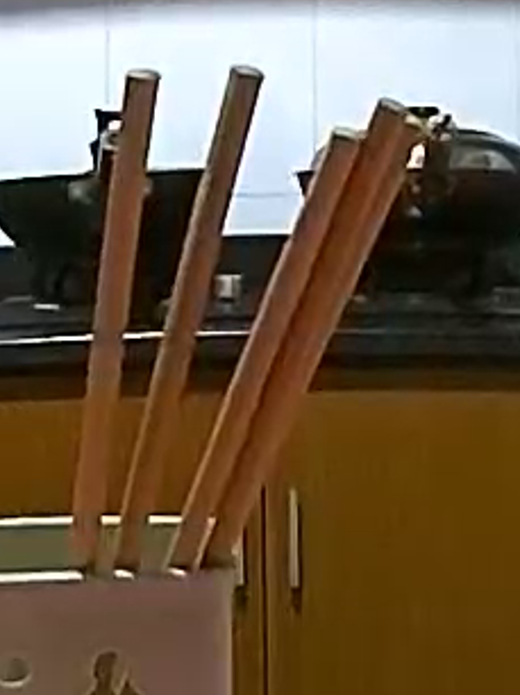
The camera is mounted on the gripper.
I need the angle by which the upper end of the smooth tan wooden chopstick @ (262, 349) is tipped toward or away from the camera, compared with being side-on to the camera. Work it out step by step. Ends: upper (350, 132); lower (177, 569)
Axis, lower to upper (right, down, forward): x=0.34, y=-0.87, z=-0.35
Result: toward by 21 degrees
